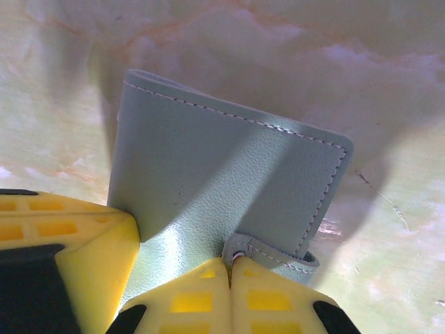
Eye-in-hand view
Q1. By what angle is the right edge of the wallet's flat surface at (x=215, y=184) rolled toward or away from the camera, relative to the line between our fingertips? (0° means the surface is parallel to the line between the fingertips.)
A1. toward the camera by 8°

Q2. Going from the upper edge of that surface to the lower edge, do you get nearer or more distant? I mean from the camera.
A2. more distant

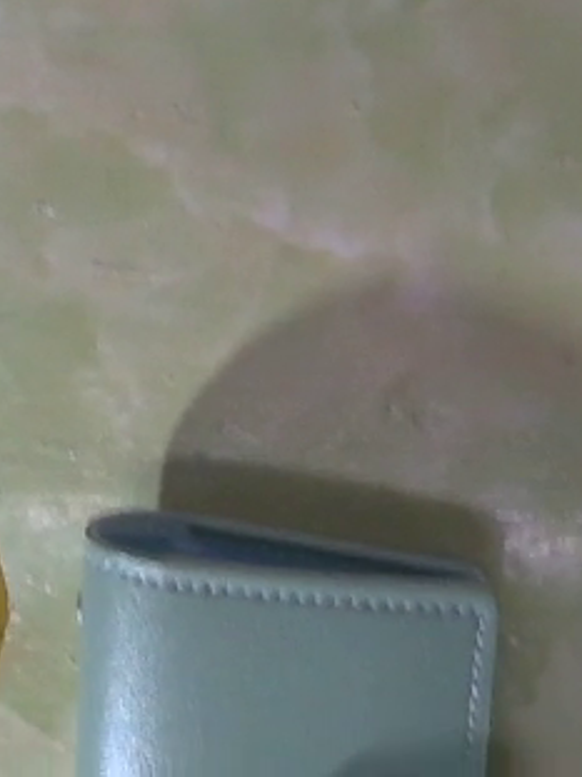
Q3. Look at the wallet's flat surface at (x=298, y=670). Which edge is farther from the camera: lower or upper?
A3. the lower edge

